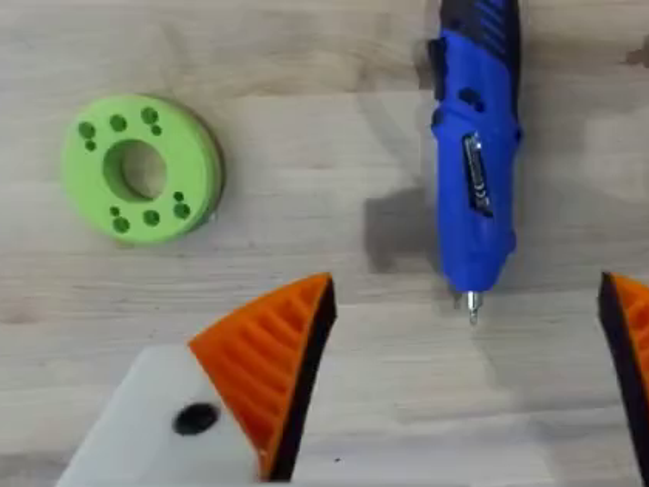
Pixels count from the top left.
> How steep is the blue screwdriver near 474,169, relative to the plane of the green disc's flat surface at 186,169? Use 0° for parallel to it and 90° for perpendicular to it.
2 deg
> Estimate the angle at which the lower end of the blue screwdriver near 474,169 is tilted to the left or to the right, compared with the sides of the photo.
1 deg left
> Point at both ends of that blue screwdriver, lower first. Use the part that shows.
473,323 and 476,0
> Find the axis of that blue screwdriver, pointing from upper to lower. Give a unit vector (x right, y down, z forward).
[0.03, 0.99, 0.13]
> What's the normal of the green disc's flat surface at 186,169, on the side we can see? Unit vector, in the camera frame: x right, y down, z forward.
[-0.19, 0.17, -0.97]
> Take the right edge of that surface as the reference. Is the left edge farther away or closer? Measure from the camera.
Farther away
